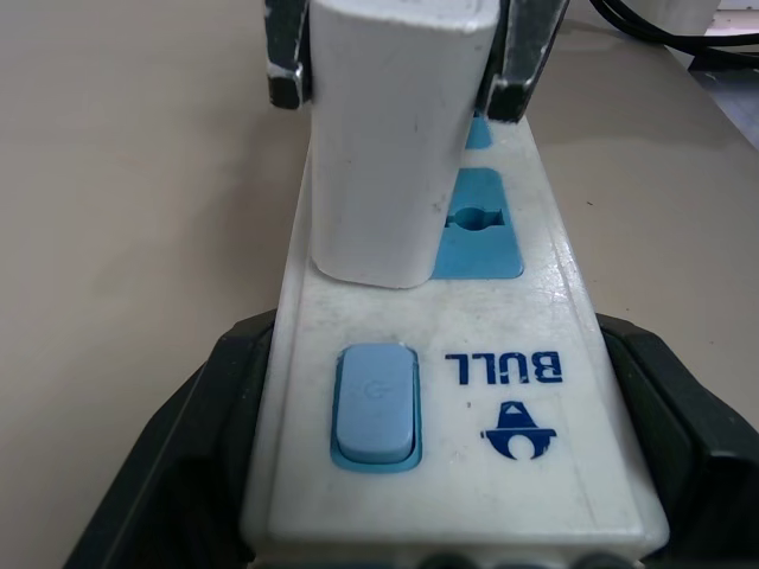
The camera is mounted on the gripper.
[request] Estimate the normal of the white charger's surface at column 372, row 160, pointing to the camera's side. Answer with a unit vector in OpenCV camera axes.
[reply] (-0.11, 0.68, -0.72)
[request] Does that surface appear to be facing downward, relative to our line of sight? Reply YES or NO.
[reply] YES
